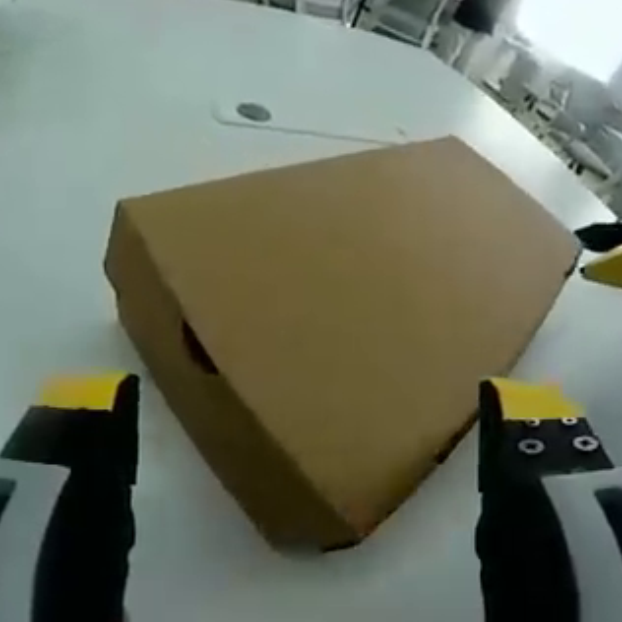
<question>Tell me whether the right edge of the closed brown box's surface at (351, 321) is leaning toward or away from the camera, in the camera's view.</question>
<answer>Away.</answer>
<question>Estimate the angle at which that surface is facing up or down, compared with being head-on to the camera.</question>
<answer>Up by 37°.</answer>
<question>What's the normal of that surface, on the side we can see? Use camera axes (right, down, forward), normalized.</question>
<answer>x=0.32, y=-0.57, z=-0.76</answer>
